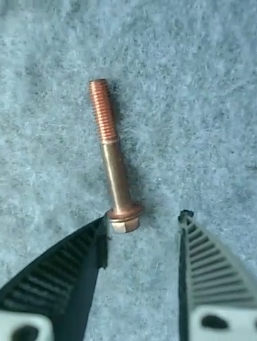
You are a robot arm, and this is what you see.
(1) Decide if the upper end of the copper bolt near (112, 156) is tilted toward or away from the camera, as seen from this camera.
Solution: Toward
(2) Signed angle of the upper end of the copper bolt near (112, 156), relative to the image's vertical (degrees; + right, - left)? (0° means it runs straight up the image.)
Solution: -13
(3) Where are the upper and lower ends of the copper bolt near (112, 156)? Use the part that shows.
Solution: (95, 79) and (129, 231)
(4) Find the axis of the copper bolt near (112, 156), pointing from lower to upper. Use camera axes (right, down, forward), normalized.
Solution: x=-0.20, y=-0.95, z=-0.25
